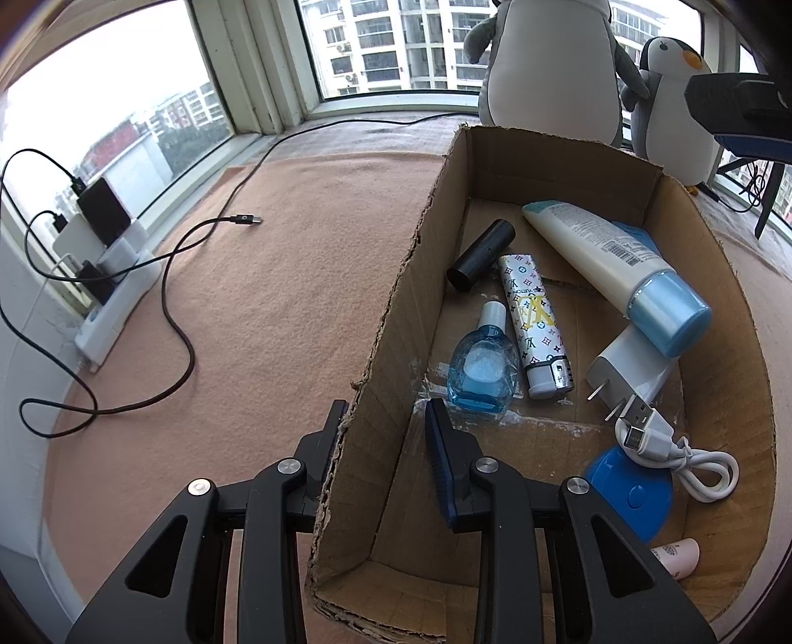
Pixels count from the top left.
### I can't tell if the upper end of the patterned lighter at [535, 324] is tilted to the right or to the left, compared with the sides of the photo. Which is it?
to the left

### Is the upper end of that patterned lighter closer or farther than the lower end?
farther

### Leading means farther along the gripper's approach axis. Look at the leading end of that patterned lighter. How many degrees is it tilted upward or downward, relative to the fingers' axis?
upward by 44°

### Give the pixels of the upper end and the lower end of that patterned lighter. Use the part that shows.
[512, 252] and [552, 398]

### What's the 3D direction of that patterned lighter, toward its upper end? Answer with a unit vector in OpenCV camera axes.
[-0.02, -0.85, 0.52]

